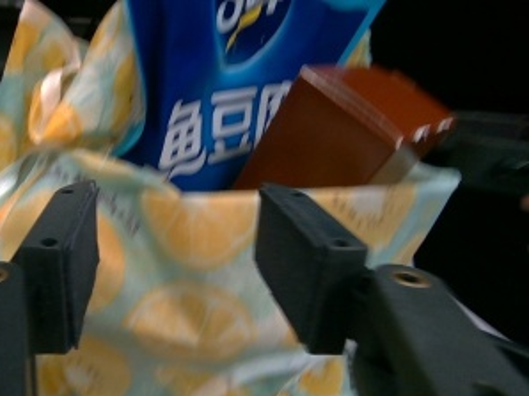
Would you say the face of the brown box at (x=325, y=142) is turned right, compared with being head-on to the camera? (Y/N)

N

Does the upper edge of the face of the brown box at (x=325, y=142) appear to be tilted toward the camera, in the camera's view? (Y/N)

Y

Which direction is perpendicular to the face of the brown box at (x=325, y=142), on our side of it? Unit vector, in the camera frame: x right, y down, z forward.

[-0.59, 0.25, -0.77]

